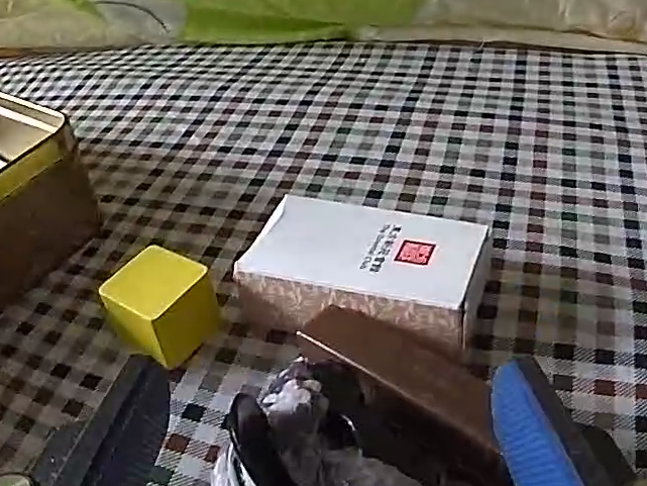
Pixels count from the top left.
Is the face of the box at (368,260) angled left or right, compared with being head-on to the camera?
left

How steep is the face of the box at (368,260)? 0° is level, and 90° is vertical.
3°

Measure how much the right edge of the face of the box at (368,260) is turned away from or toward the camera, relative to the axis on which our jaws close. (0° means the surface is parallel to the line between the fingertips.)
toward by 8°

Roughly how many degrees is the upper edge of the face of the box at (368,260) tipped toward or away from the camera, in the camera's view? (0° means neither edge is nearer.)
away by 47°

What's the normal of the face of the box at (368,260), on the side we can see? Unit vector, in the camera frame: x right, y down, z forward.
x=-0.15, y=-0.75, z=-0.64

